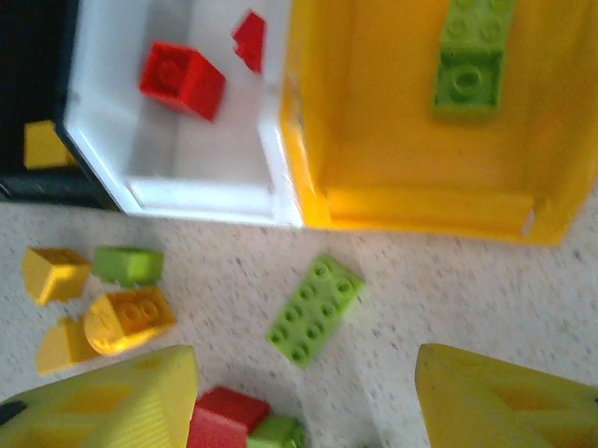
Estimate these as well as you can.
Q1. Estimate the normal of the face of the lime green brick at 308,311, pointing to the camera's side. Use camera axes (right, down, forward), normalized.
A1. (-0.32, -0.09, -0.94)

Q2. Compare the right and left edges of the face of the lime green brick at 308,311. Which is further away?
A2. The left edge

